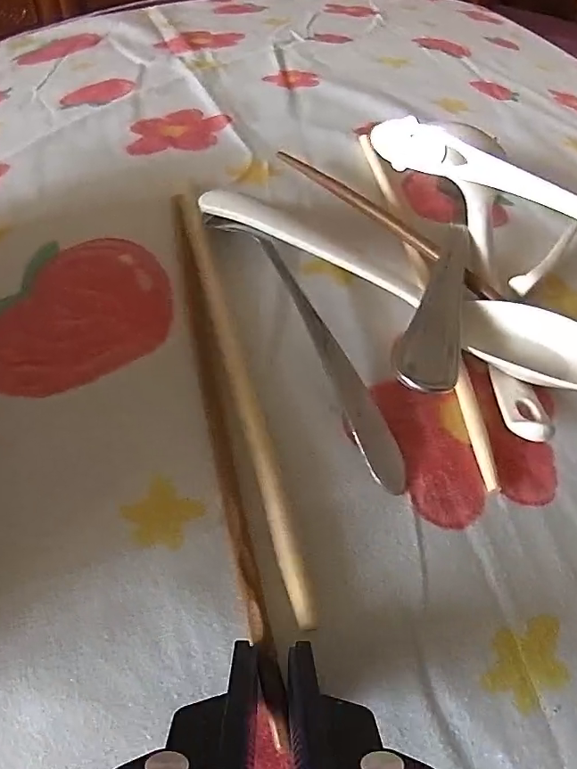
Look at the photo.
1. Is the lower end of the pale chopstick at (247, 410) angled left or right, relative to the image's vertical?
right
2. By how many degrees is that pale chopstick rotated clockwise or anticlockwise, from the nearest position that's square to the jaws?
18 deg anticlockwise
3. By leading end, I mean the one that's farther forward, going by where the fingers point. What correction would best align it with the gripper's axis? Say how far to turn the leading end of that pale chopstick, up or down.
turn it 53 deg down
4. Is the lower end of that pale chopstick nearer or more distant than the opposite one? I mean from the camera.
nearer
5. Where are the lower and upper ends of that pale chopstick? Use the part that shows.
(311, 629) and (183, 193)
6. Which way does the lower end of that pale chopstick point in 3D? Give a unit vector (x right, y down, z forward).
(0.27, 0.78, -0.57)
